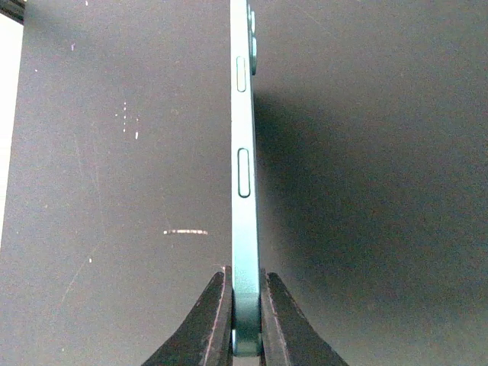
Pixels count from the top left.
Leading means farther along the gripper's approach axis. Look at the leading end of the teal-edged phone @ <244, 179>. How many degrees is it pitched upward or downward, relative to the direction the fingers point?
47° up
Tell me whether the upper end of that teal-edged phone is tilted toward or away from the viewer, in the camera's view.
Away
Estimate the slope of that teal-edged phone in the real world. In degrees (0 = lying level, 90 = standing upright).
5°
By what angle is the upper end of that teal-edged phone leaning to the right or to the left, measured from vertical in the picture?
1° left
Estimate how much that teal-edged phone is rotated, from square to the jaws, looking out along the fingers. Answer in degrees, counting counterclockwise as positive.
2
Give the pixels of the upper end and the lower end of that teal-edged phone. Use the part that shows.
<242, 0> and <246, 355>
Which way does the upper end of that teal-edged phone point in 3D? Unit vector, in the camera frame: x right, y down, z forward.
x=-0.01, y=-0.95, z=0.31
